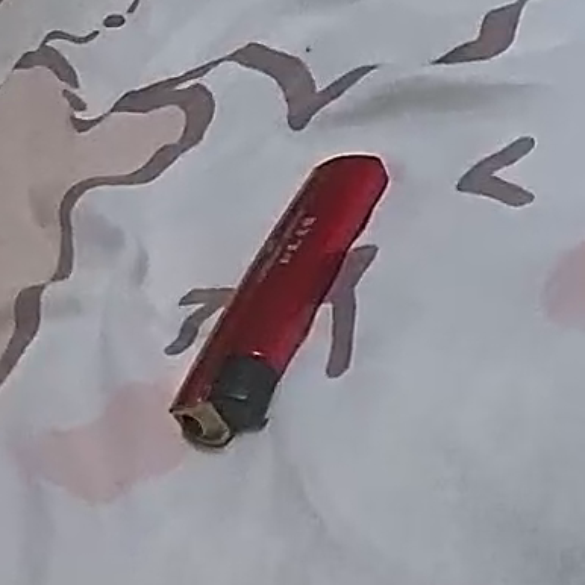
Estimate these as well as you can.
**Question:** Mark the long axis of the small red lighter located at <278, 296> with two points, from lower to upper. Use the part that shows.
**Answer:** <199, 447> and <368, 151>

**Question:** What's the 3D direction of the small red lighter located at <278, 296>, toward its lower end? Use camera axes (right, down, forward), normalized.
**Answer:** (-0.41, 0.67, -0.62)

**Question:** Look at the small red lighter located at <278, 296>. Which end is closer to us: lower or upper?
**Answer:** the lower end

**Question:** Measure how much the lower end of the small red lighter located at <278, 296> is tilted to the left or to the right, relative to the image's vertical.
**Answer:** 30 degrees to the left

